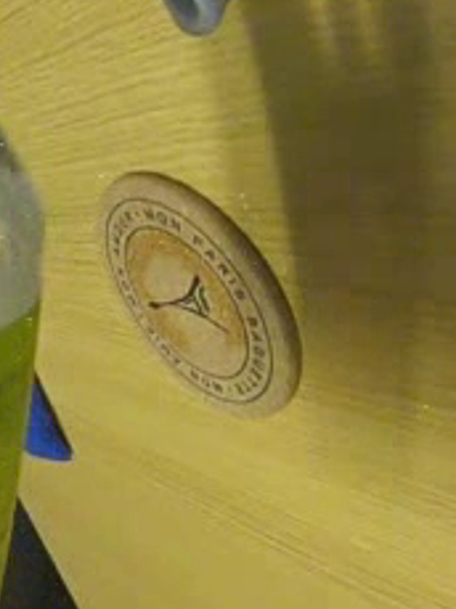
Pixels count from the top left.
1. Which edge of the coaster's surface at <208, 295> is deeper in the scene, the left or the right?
left
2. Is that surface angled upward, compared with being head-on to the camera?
no
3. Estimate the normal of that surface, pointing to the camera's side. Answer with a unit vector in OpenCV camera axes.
(-0.72, 0.53, -0.45)
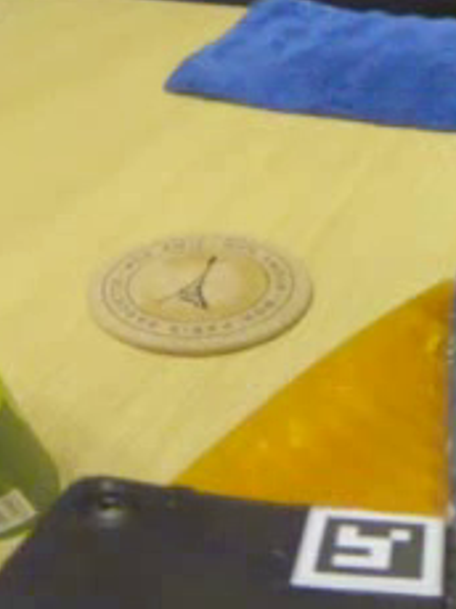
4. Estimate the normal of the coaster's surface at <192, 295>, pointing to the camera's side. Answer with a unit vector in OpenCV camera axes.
(-0.14, -0.79, -0.60)
